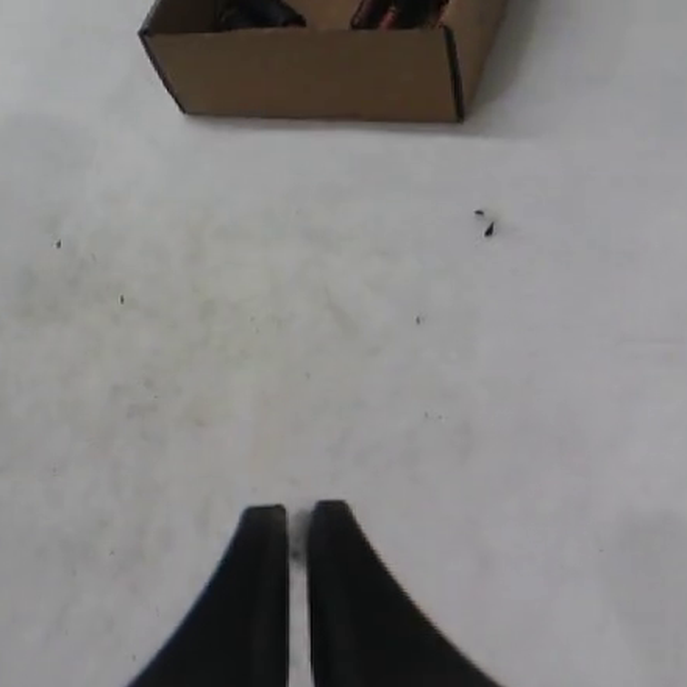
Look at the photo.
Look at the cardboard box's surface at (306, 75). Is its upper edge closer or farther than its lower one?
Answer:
Closer.
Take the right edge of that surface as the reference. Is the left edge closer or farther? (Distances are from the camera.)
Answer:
Farther.
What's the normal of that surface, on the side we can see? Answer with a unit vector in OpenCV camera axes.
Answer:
(-0.29, 0.87, -0.41)
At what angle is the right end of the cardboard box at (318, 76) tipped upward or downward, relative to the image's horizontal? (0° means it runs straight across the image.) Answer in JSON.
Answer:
{"direction": "down", "degrees": 1}
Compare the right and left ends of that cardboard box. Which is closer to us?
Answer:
Right.
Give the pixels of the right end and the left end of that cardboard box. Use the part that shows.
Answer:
(497, 78) and (142, 72)
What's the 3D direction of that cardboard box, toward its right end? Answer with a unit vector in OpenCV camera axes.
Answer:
(0.92, 0.16, -0.35)
